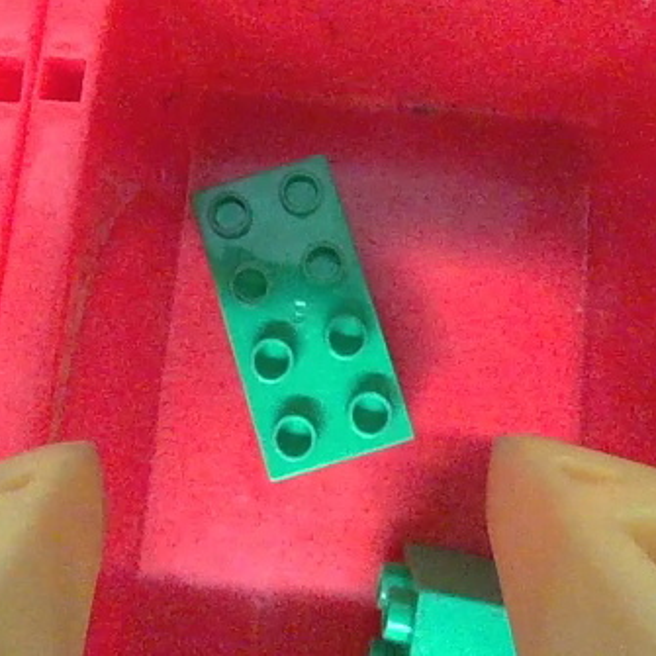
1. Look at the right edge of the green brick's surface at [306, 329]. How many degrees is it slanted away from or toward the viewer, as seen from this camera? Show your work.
Normal (right, down, forward): [0.08, 0.01, -1.00]
Result: away from the viewer by 3 degrees
